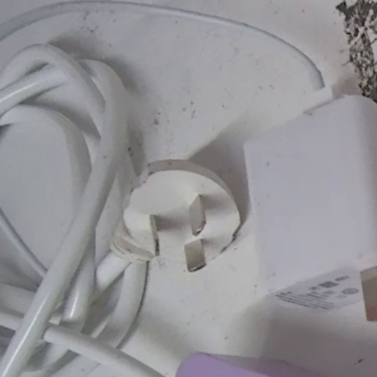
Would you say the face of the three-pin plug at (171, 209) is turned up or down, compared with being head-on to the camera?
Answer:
down
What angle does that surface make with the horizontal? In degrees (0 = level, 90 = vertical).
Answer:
69 deg
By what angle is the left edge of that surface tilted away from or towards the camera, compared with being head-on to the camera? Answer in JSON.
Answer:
{"direction": "towards", "degrees": 2}
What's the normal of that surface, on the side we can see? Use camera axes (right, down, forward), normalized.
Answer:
[0.05, 0.41, -0.91]
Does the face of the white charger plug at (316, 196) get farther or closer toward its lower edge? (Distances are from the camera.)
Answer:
closer
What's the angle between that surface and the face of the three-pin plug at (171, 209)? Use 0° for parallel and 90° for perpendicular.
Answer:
67 deg
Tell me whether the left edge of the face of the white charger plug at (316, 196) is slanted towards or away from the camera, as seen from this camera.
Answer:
away
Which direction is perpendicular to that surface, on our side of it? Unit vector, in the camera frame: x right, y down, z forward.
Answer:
[-0.76, -0.27, -0.59]
